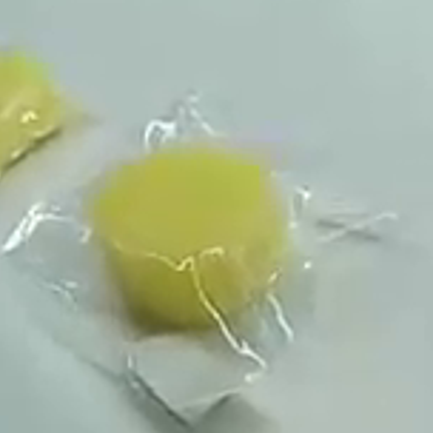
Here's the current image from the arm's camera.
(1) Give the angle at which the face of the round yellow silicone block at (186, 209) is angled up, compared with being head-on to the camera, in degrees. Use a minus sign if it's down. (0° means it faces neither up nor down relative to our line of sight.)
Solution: 46
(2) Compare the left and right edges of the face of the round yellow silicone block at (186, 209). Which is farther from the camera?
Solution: left
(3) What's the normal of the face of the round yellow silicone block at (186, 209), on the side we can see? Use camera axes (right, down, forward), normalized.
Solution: [-0.24, -0.68, -0.69]
